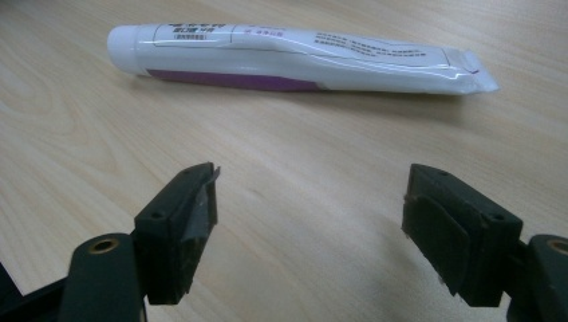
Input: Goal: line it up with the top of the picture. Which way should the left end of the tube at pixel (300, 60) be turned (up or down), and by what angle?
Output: turn it down by 4 deg
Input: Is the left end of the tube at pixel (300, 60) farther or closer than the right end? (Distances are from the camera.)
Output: farther
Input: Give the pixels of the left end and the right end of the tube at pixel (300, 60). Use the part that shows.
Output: (107, 47) and (501, 76)
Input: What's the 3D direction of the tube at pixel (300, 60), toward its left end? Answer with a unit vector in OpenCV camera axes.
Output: x=-0.98, y=-0.13, z=0.17
